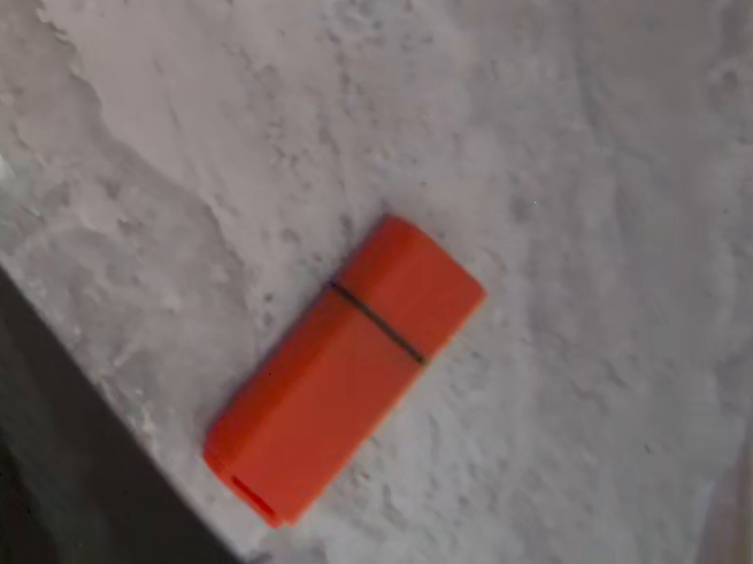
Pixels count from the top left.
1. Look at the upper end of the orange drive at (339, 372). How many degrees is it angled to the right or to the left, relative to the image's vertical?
38 degrees to the right.
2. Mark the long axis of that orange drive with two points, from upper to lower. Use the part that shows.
(440, 243) and (238, 500)
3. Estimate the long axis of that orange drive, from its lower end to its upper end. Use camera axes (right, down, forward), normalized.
(0.61, -0.79, 0.09)
